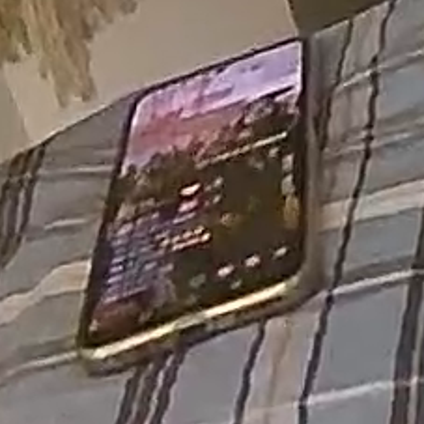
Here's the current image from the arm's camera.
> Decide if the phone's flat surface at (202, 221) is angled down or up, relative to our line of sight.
up
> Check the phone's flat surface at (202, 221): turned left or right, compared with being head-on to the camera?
left
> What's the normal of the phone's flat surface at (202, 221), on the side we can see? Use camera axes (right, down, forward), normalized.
(-0.38, -0.80, -0.45)
